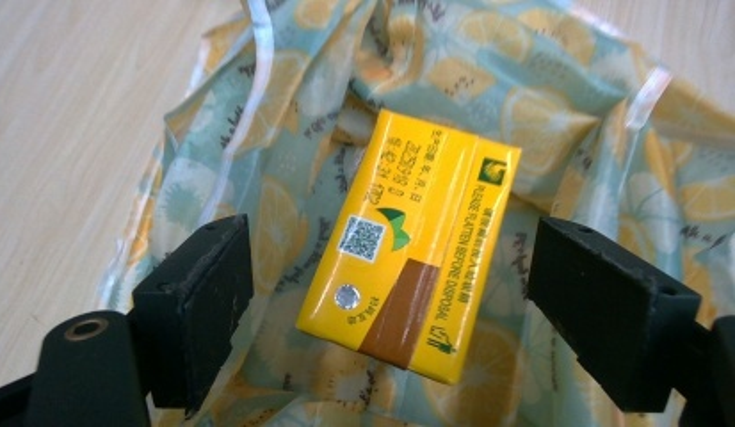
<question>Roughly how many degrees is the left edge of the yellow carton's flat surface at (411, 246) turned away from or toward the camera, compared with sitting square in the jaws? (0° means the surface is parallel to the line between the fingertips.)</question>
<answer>3° away from the camera</answer>
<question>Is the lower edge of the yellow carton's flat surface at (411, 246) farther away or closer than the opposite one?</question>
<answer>closer</answer>
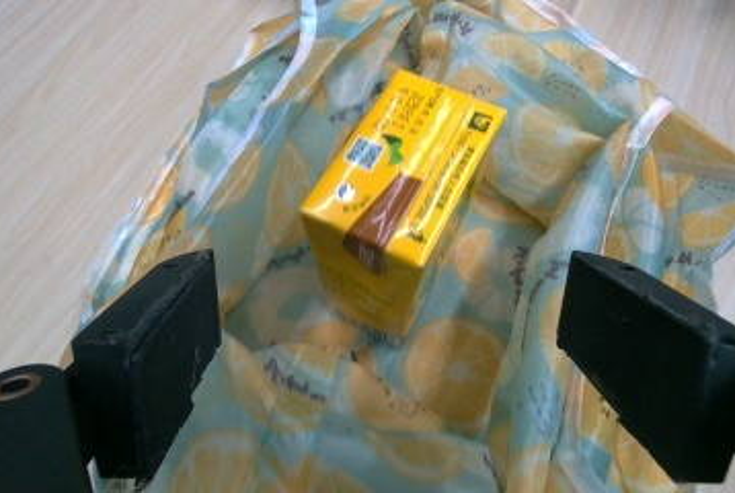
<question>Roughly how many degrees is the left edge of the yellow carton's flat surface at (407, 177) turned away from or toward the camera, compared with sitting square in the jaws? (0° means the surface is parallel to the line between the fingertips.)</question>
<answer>2° away from the camera</answer>
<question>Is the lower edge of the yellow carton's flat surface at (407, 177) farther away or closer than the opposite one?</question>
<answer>closer</answer>
